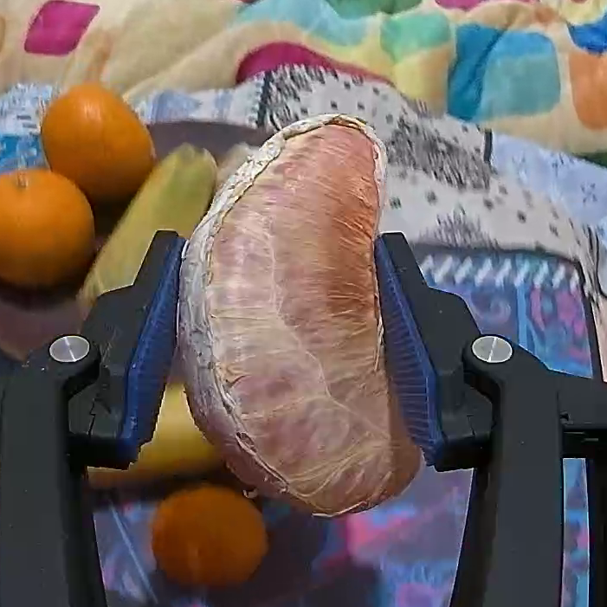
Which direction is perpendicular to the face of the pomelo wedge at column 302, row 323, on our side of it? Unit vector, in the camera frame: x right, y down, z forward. [0.34, -0.27, -0.90]
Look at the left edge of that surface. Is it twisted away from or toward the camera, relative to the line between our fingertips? Toward
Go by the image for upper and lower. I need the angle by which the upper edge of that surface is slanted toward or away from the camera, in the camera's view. Away by 14°
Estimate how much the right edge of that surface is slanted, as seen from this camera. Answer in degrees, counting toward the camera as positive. -20
